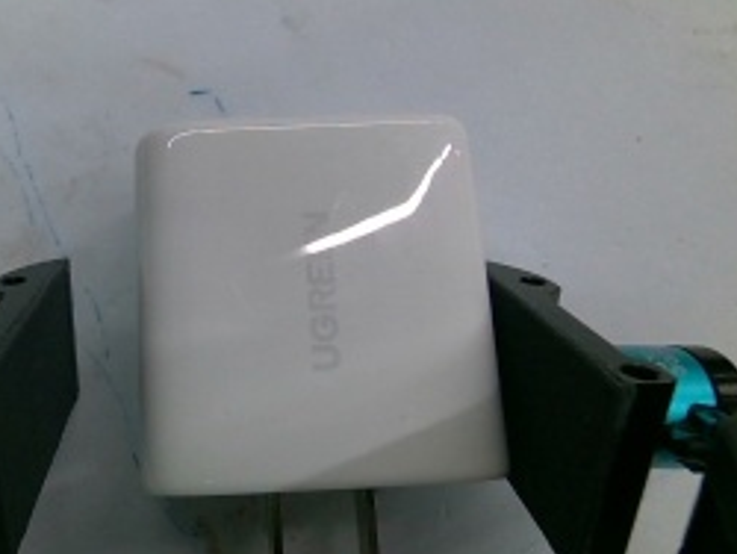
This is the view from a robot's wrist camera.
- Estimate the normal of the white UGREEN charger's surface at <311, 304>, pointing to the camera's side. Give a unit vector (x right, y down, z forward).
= x=0.25, y=-0.23, z=-0.94
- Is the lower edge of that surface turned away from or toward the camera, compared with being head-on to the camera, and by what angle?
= 11 degrees toward the camera
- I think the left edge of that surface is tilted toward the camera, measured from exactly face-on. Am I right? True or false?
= true
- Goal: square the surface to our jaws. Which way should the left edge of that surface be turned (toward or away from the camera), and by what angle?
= turn it 1 degree away from the camera
